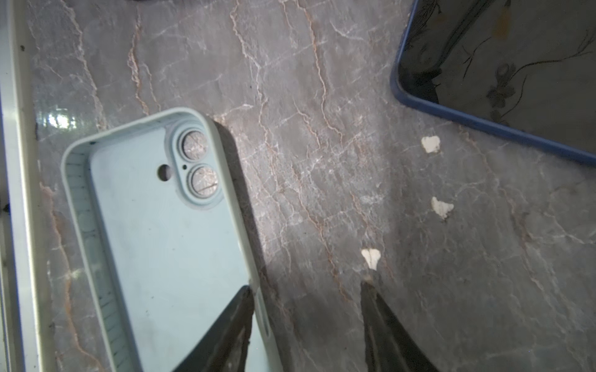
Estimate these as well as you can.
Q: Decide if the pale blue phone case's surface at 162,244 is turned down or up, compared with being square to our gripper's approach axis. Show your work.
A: Normal (right, down, forward): [-0.07, 0.02, -1.00]
Fingers: [0.02, -0.48, 0.88]
Result: Up
